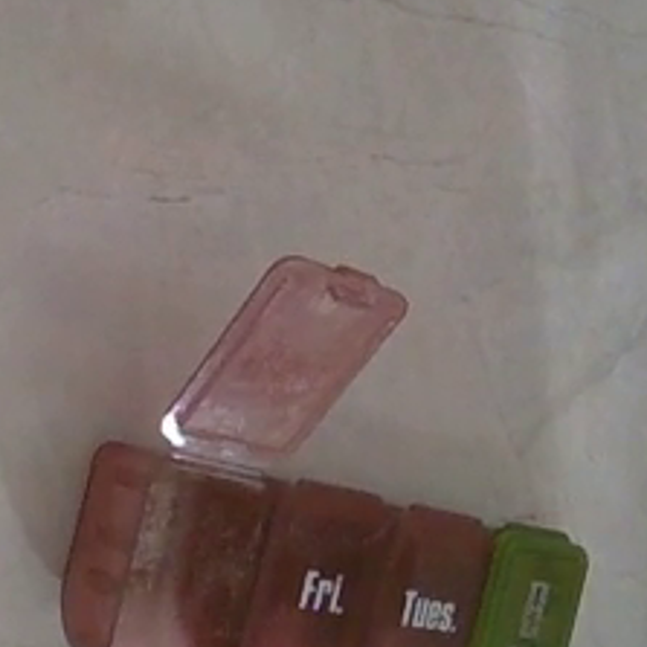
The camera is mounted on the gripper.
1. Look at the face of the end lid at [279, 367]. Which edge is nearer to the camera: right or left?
left
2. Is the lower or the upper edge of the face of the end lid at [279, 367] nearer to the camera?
upper
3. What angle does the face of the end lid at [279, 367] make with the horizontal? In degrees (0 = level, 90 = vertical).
35 deg
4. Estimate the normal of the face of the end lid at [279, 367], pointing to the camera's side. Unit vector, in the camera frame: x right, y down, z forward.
[0.40, 0.62, -0.68]
